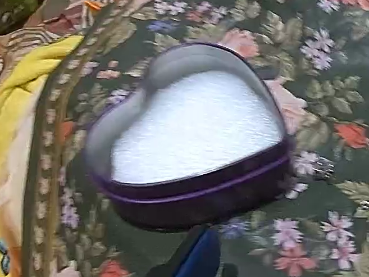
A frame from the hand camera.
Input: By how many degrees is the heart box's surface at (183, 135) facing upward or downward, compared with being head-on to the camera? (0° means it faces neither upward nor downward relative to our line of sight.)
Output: Upward by 40 deg.
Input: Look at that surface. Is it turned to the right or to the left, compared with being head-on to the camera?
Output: To the left.
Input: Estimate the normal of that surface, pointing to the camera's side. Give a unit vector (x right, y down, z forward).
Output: x=-0.31, y=-0.61, z=-0.73
